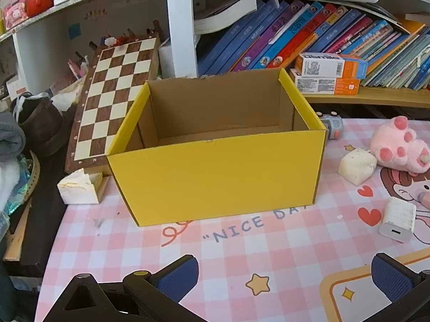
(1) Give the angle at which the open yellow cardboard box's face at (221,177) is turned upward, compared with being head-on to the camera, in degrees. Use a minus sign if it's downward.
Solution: -42
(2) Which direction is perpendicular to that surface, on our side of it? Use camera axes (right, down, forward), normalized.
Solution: x=0.03, y=0.62, z=-0.79
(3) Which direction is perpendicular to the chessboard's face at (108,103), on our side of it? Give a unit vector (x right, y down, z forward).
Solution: x=-0.11, y=-0.39, z=-0.92
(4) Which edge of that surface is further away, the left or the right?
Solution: Left
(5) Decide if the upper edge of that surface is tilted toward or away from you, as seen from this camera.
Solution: Away
